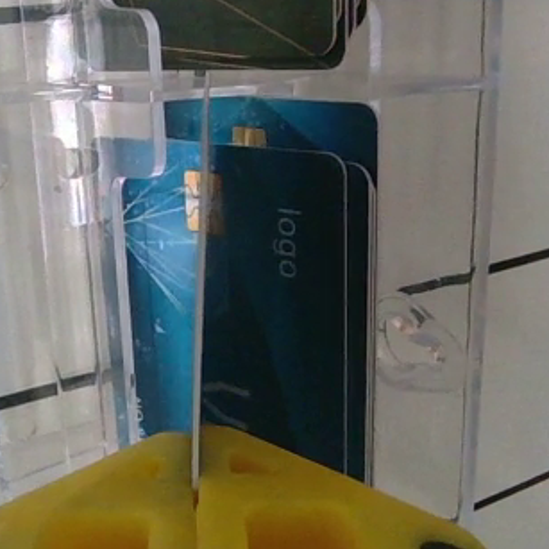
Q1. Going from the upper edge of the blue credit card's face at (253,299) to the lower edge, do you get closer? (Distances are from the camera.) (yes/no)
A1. no

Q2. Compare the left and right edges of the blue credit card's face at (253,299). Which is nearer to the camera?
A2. right

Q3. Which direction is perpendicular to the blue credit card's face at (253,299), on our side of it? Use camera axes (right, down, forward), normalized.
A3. [-0.48, 0.27, -0.83]

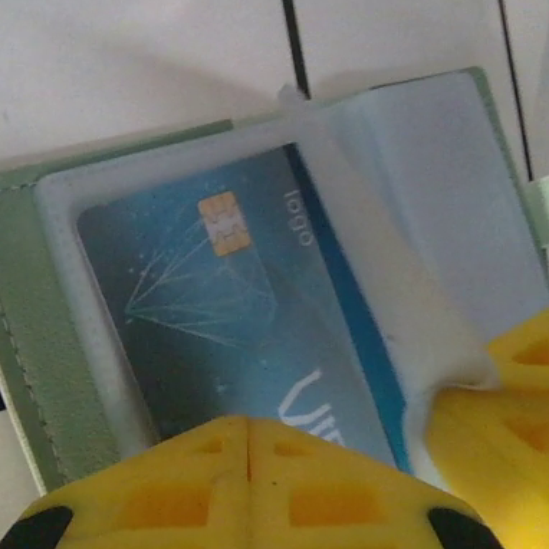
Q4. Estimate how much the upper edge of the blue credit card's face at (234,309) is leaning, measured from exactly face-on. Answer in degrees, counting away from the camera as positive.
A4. 2

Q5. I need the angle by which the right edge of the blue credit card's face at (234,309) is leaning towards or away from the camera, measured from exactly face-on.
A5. away by 32 degrees

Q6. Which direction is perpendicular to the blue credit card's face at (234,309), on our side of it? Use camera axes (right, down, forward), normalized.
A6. [0.59, -0.08, -0.81]

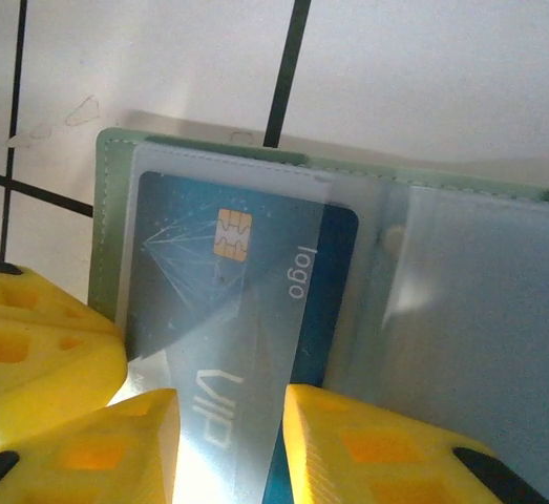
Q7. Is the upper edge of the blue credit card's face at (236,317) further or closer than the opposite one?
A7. closer

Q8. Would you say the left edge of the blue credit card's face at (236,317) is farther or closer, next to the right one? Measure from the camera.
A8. farther

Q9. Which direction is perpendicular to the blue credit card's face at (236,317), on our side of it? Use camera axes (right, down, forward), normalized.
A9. [-0.38, 0.11, -0.92]

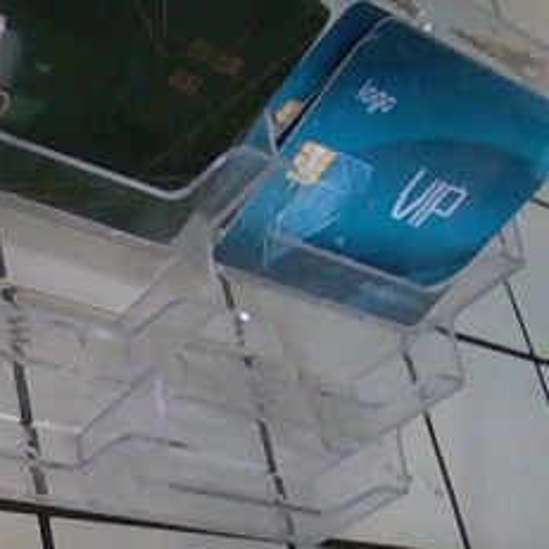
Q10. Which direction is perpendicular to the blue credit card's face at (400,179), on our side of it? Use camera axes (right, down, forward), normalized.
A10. [0.55, 0.51, -0.66]

